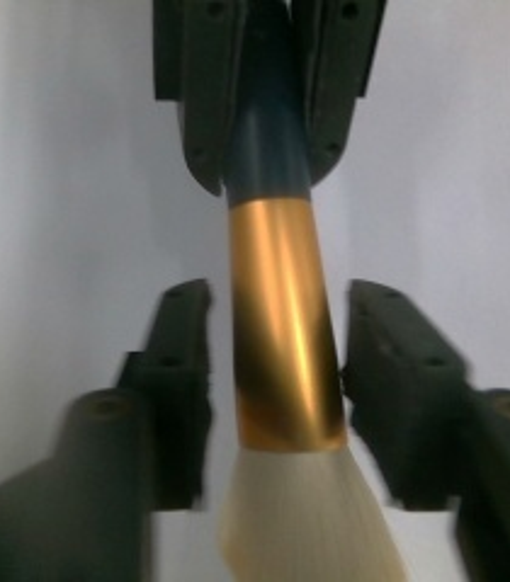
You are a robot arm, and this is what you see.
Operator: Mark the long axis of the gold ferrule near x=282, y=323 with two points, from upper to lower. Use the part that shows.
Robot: x=266, y=198 and x=298, y=452
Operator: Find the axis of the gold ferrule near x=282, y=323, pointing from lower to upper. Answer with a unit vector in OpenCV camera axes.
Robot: (-0.11, -0.97, 0.20)
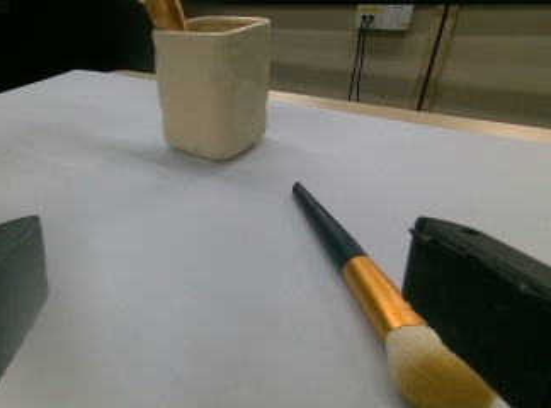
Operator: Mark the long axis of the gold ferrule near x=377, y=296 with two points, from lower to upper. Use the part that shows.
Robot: x=406, y=334 and x=350, y=261
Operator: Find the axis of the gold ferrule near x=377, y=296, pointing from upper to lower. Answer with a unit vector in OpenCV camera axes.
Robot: (0.31, 0.50, -0.81)
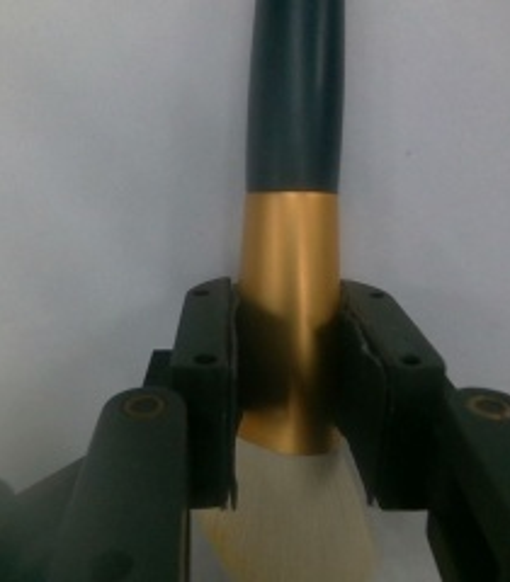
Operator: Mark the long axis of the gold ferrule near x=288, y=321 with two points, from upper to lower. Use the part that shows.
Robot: x=290, y=192 and x=285, y=452
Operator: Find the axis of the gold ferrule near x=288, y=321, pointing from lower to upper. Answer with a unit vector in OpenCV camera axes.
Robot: (0.01, -1.00, -0.04)
